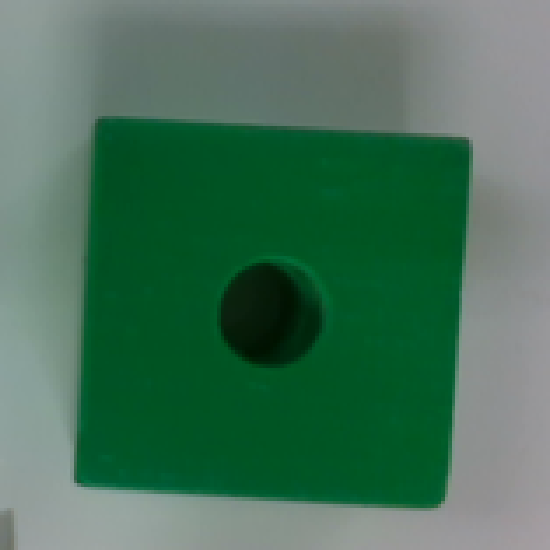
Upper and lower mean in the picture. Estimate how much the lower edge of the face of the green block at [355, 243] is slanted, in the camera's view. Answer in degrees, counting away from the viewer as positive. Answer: 2
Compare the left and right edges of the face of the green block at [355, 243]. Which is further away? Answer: the right edge
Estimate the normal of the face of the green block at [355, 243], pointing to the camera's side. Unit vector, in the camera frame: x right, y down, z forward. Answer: x=0.19, y=0.06, z=-0.98
